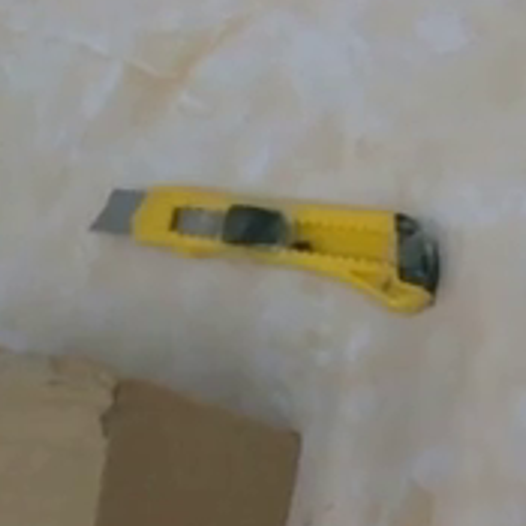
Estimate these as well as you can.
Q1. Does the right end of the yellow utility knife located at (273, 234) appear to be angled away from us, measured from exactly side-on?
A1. nope

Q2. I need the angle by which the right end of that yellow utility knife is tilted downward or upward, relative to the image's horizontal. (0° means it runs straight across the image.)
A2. 10° downward

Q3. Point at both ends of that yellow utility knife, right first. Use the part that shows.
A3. (441, 263) and (96, 204)

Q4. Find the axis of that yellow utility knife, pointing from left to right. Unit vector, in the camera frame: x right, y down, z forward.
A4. [0.80, 0.12, -0.59]

